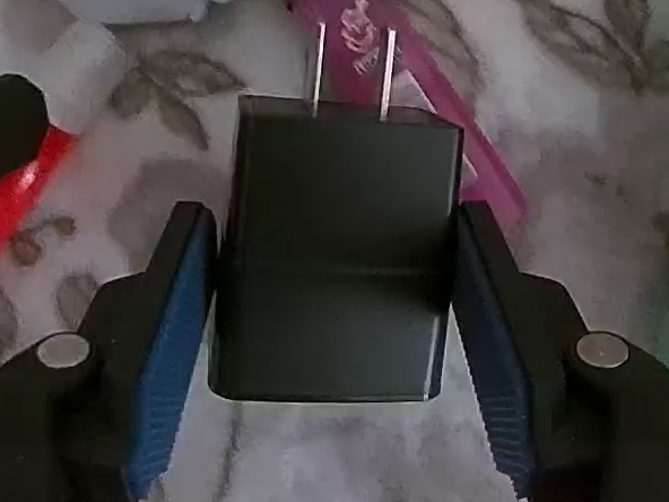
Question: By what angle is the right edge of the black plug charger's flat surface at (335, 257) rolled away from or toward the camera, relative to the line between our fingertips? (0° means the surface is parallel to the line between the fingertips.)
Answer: 9° away

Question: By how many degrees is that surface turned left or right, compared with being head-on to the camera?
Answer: 10° right

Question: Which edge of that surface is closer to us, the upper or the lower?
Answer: upper

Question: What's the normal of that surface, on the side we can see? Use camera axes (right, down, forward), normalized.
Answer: [0.17, 0.20, -0.97]

